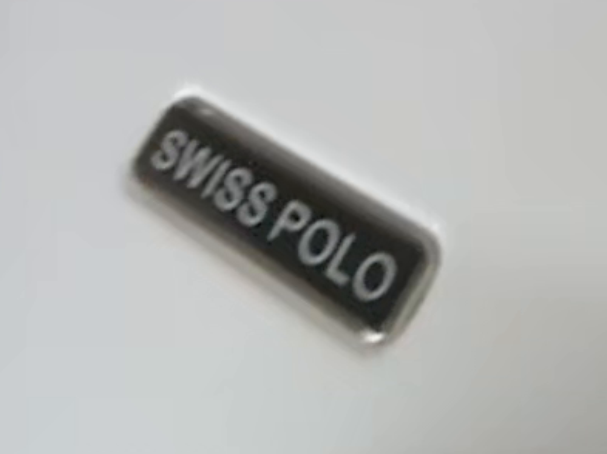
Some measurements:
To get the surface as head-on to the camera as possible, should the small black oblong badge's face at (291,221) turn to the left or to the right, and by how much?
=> Turn it 35 degrees to the right
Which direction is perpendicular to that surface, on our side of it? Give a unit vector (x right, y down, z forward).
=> (-0.53, -0.34, -0.78)
